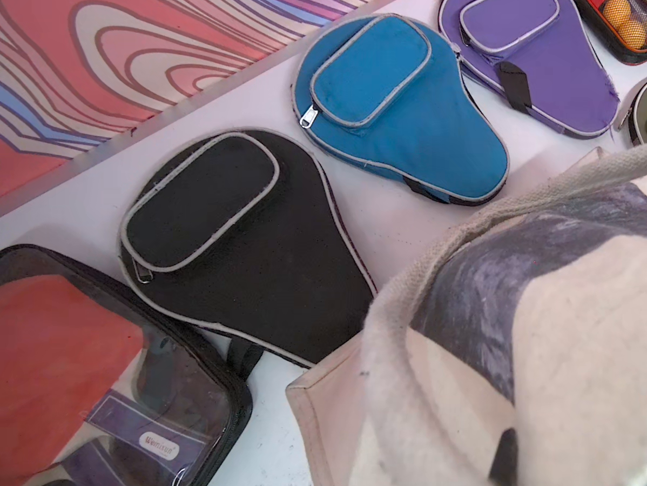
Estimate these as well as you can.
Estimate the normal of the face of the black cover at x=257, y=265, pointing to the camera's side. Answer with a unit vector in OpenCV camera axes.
x=-0.38, y=-0.20, z=-0.90
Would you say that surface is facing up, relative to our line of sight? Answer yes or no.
yes
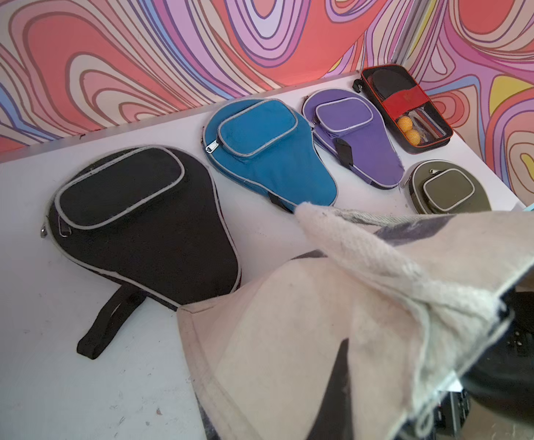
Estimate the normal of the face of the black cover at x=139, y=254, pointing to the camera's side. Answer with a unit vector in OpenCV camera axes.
x=-0.07, y=-0.35, z=-0.93
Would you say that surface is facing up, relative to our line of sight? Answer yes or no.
yes
